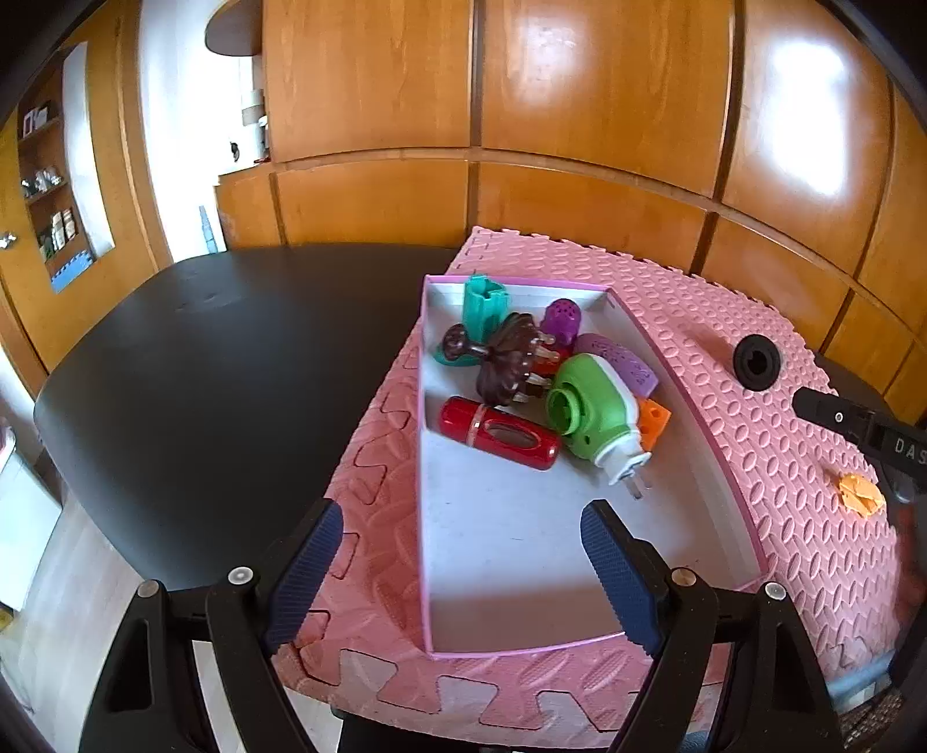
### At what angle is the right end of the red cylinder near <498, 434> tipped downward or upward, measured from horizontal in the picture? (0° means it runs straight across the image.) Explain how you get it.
Ends: right <558, 455>; left <438, 412>
Result: 20° down.

